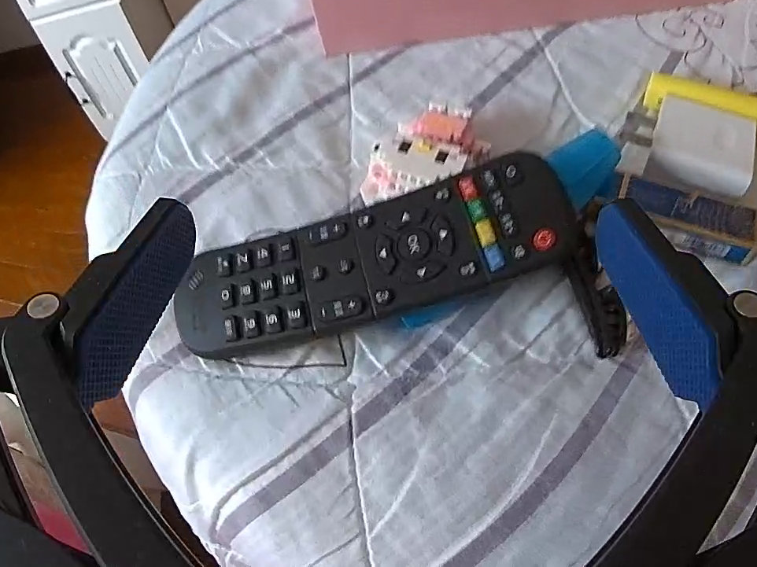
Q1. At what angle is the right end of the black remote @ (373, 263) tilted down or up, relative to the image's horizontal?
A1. up by 18 deg

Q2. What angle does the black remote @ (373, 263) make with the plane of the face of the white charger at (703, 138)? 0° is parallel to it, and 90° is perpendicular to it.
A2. 7 deg

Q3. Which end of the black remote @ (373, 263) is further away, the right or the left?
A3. the left end

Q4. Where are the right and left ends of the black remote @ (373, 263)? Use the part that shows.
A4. (566, 190) and (174, 314)

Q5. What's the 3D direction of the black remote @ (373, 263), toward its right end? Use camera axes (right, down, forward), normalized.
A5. x=0.93, y=-0.31, z=-0.19

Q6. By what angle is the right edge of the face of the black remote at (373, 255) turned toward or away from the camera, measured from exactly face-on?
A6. toward the camera by 16 deg

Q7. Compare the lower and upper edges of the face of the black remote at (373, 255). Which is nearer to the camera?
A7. the lower edge

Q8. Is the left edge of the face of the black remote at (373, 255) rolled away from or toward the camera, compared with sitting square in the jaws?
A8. away from the camera

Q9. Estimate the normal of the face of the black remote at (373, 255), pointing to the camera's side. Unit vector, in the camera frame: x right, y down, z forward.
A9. x=-0.26, y=-0.20, z=-0.95

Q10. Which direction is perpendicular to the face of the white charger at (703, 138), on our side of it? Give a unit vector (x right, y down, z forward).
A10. x=-0.17, y=-0.38, z=-0.91

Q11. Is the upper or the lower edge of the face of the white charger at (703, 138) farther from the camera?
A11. the upper edge

